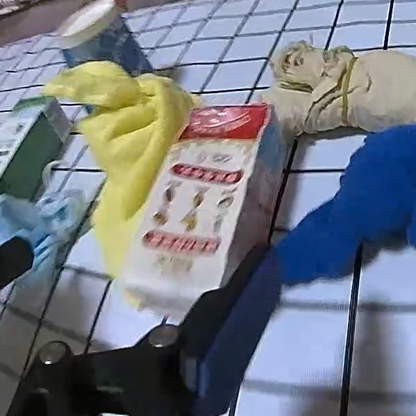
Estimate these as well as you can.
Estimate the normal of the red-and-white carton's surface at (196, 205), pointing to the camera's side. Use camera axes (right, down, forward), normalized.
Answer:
[-0.34, -0.59, -0.73]
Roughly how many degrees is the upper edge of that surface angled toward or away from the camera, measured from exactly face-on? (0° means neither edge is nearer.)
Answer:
40 degrees away from the camera
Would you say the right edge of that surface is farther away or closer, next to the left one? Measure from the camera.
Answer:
Closer
